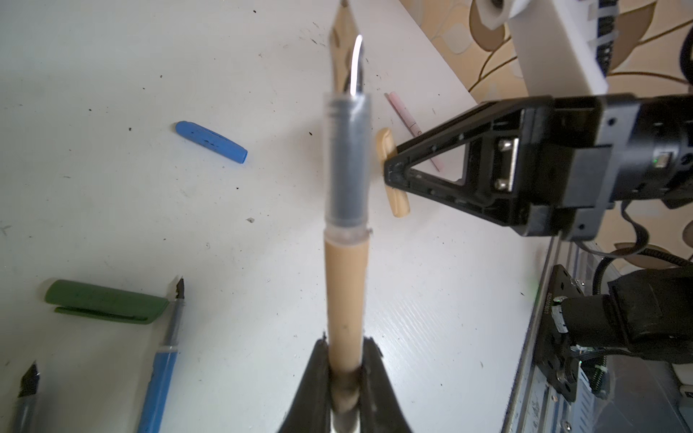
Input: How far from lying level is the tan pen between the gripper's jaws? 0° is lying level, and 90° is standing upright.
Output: 41°
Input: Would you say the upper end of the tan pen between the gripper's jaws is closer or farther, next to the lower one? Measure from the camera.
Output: closer
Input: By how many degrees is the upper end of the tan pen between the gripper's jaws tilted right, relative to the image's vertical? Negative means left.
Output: 0
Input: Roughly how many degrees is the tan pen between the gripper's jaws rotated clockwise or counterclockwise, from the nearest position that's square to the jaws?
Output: 0°
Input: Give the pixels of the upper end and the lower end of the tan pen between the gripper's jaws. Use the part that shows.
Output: (347, 0) and (345, 415)
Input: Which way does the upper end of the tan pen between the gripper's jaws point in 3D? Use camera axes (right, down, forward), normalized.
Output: [0.01, -0.93, -0.37]
